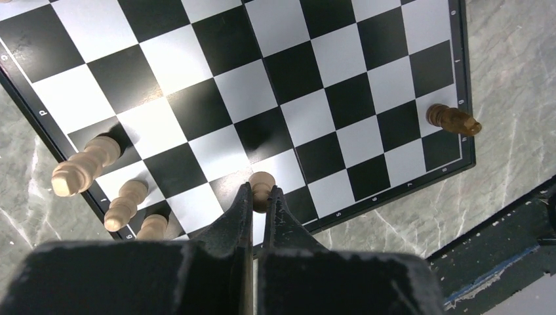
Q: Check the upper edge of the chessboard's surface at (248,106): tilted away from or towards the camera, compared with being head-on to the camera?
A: towards the camera
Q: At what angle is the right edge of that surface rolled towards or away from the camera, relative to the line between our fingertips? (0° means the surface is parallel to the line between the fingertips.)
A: away from the camera by 11°
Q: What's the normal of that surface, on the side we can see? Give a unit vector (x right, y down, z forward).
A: (0.19, 0.34, -0.92)
